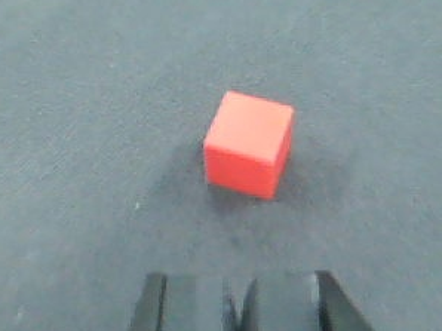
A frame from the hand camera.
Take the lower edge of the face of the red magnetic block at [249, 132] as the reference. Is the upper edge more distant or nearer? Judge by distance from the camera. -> More distant.
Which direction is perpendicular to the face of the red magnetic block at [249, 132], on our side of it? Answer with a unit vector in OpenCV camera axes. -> [-0.01, -0.61, -0.79]
